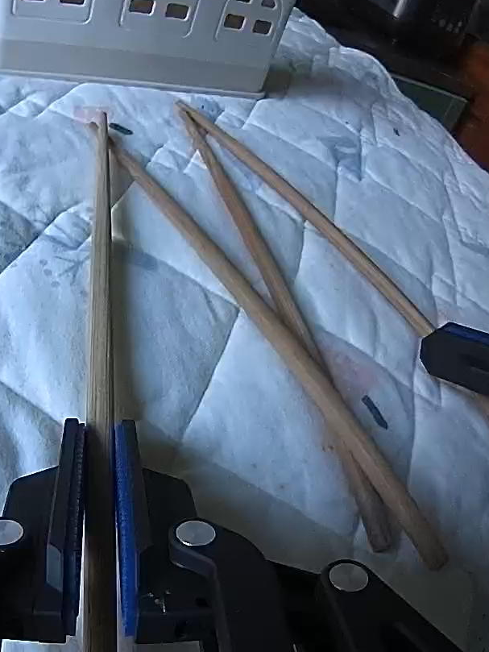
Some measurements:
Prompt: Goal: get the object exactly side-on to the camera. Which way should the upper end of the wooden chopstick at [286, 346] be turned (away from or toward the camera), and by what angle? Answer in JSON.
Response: {"turn": "toward", "degrees": 20}

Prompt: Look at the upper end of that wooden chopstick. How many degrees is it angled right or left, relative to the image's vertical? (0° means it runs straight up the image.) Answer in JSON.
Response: {"direction": "left", "degrees": 38}

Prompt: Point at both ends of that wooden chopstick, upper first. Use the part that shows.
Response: [107, 140] and [442, 565]

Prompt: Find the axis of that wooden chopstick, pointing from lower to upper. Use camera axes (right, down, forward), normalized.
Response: x=-0.59, y=-0.73, z=0.34

